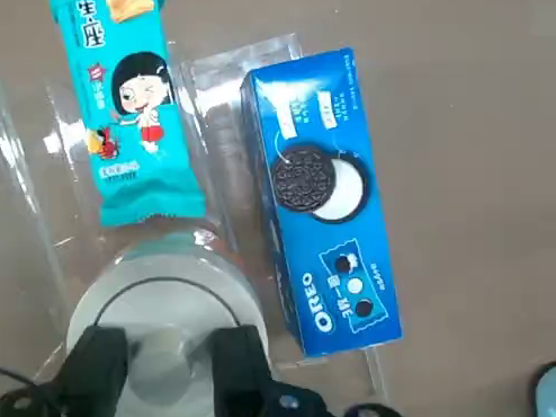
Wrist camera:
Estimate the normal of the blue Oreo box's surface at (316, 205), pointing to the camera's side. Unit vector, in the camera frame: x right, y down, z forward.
[0.17, 0.10, -0.98]
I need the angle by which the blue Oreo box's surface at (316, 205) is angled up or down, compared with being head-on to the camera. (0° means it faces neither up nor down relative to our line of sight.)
6 degrees down
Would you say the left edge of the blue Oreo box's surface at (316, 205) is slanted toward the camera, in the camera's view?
yes
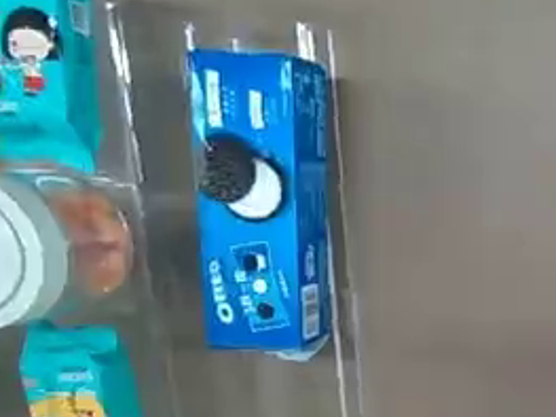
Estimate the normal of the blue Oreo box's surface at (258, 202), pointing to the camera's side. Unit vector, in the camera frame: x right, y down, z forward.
[-0.43, 0.04, -0.90]
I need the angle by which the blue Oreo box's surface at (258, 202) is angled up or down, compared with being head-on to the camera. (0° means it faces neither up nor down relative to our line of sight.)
2 degrees down
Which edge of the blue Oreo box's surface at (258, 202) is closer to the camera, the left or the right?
right
